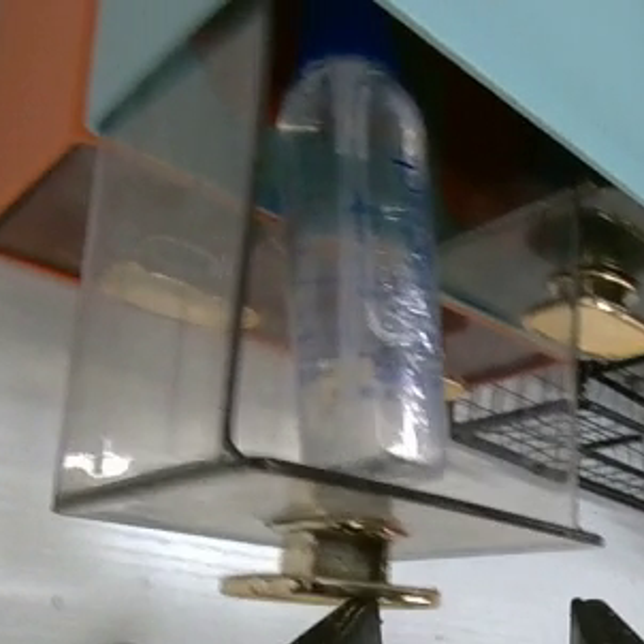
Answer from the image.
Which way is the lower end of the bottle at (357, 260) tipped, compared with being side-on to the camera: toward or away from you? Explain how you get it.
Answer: Ends: lower (367, 483); upper (346, 0)
Axis, upper to lower (right, down, forward): (0.02, 0.93, -0.35)
Result: toward
